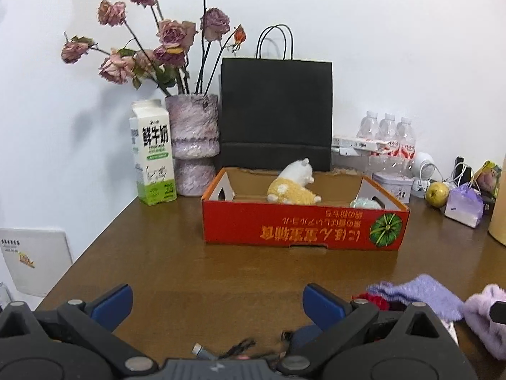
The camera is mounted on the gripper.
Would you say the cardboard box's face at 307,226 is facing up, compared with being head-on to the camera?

no

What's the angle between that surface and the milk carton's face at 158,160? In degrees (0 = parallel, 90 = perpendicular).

43 degrees

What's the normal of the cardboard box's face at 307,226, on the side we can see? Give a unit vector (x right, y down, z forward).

(-0.04, 0.33, -0.94)

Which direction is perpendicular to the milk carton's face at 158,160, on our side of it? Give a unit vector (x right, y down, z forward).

(0.64, 0.22, -0.73)

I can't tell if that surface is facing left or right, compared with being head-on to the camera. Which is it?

right

